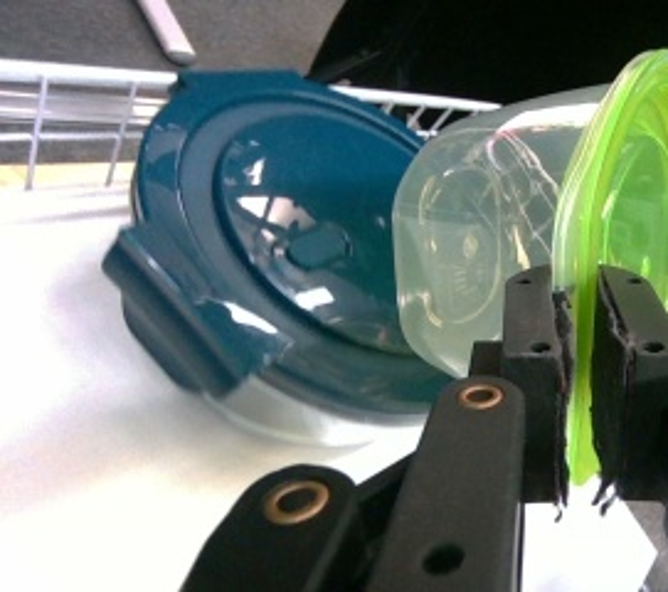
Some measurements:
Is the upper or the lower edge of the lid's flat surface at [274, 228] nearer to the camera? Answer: The lower edge
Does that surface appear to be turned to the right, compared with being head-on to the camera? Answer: Yes
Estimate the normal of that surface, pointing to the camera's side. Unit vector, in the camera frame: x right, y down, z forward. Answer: (0.46, -0.54, -0.70)
